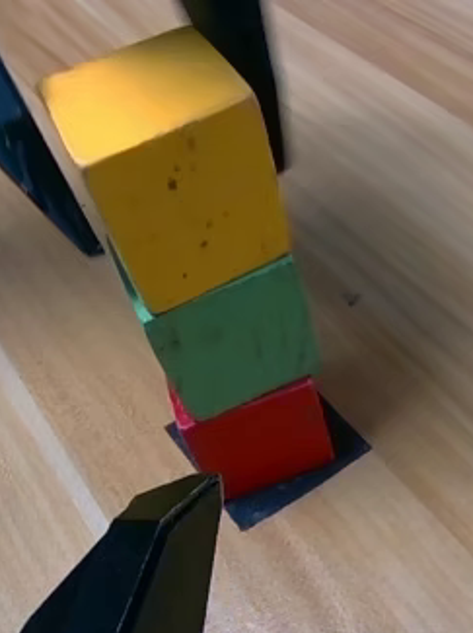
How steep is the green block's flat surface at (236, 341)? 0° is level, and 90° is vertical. 86 degrees.
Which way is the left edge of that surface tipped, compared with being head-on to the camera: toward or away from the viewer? Toward.
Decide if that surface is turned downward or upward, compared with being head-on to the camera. Down.
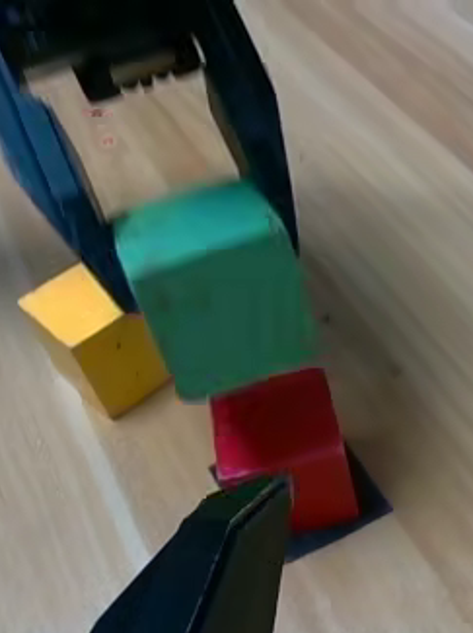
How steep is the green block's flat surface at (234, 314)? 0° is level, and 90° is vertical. 75 degrees.
